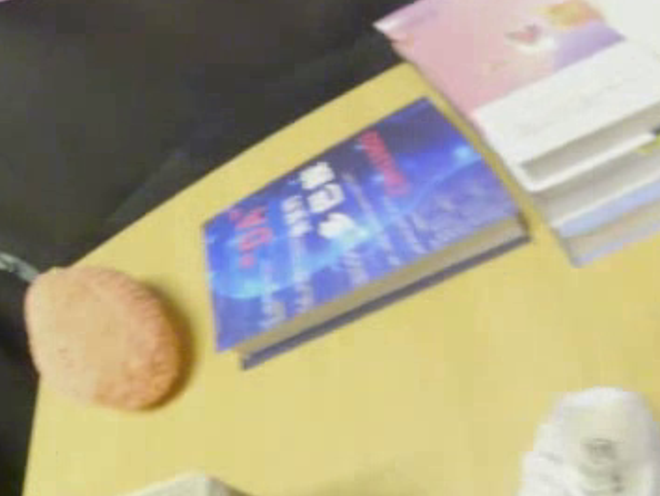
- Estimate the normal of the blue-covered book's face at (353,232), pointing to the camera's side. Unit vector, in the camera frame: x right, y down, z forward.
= x=-0.51, y=-0.55, z=-0.66
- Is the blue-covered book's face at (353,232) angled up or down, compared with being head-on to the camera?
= Up
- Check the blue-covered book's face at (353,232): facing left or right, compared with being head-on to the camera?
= Left
